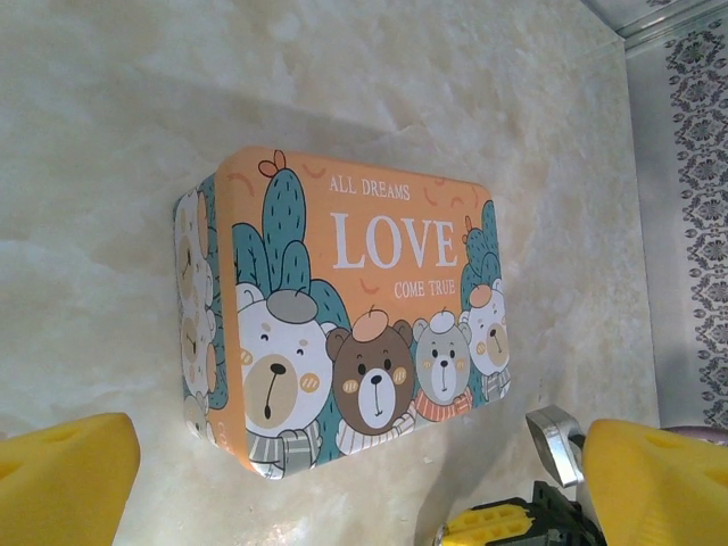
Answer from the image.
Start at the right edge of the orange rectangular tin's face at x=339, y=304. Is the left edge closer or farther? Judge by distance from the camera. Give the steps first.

Normal (right, down, forward): x=0.65, y=-0.10, z=-0.75
Result: closer

